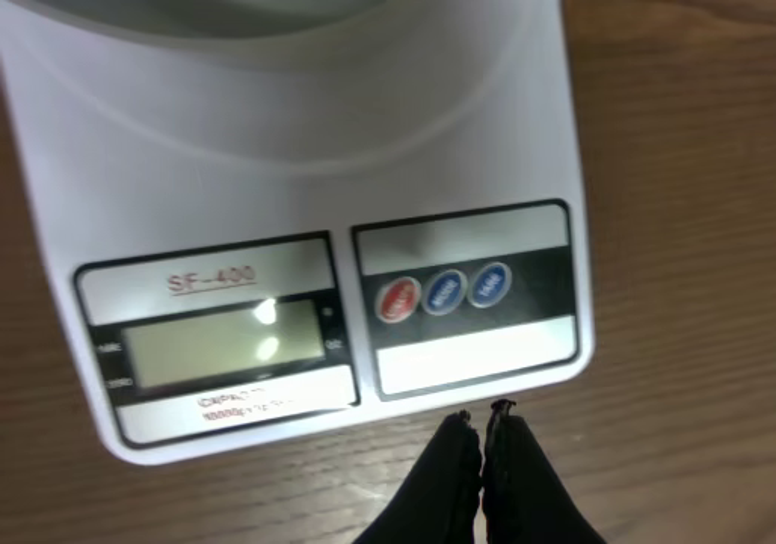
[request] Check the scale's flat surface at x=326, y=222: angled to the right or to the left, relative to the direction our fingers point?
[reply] right
